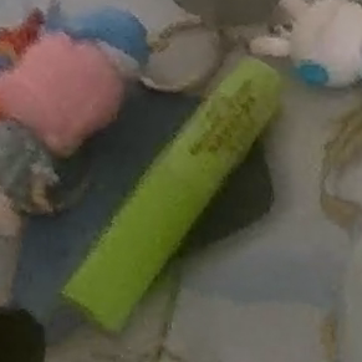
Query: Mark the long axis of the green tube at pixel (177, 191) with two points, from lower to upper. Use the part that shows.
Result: (87, 317) and (270, 67)
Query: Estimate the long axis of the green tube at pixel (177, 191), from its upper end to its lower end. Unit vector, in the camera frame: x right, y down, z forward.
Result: (-0.56, 0.75, -0.36)
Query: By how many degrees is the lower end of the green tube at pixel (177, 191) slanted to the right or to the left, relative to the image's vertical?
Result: Left by 36 degrees.
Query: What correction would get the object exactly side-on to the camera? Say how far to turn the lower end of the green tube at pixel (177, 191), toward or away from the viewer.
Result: Turn it away from the viewer by 21 degrees.
